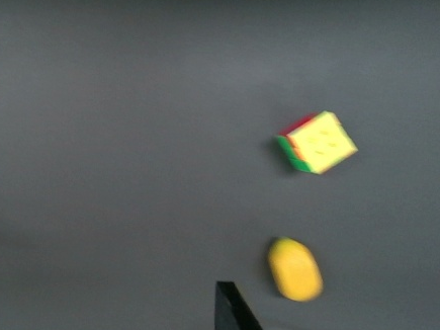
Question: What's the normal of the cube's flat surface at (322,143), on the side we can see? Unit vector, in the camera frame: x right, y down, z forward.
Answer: x=0.22, y=0.07, z=-0.97

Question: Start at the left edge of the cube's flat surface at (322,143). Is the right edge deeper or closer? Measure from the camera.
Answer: Deeper.

